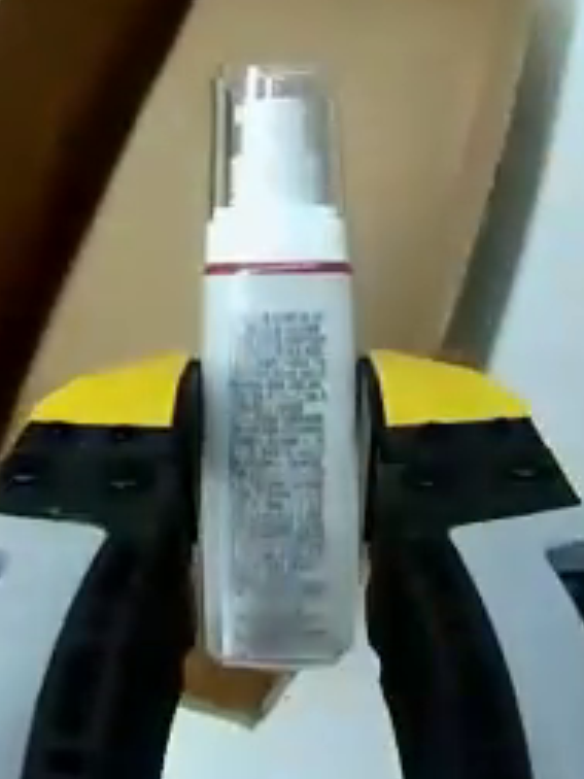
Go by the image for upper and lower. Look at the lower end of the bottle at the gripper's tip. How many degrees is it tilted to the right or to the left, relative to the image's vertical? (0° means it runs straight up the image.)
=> 0 degrees.
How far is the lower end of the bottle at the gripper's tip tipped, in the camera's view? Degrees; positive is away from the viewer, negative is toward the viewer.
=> -7
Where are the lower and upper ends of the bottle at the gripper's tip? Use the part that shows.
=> [277, 667] and [275, 65]
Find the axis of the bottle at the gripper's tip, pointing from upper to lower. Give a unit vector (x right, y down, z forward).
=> [0.01, 1.00, -0.06]
